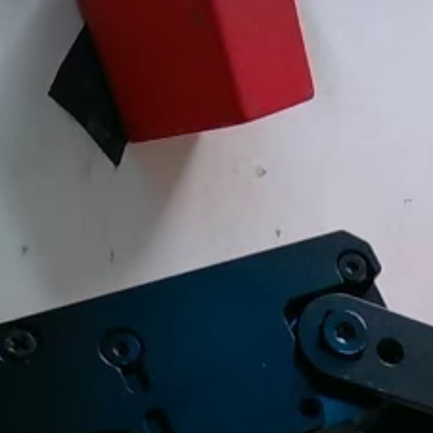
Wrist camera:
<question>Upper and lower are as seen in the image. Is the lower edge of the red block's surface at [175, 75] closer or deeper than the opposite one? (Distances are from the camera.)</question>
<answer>Deeper</answer>
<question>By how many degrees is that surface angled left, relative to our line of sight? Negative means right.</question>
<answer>42</answer>
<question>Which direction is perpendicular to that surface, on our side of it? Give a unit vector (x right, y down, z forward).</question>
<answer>(-0.62, 0.33, -0.72)</answer>
